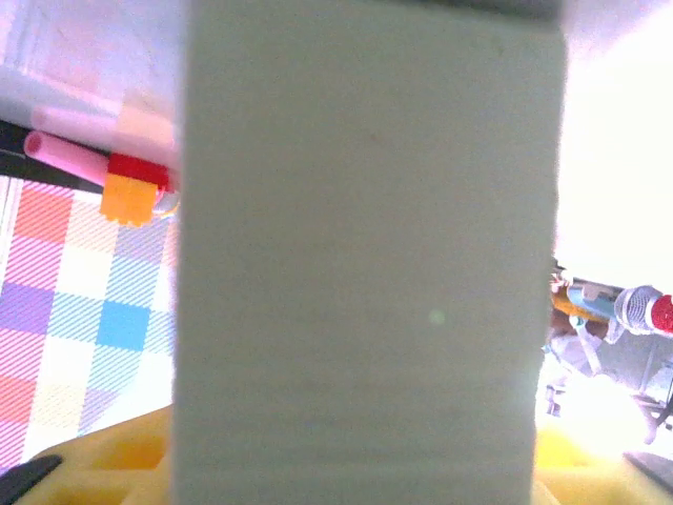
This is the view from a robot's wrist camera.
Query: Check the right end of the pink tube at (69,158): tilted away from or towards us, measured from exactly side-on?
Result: away
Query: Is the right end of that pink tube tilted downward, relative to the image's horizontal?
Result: yes
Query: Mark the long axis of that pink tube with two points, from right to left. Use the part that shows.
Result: (108,174) and (25,140)
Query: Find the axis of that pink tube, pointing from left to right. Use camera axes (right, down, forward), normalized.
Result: [0.28, 0.15, 0.95]
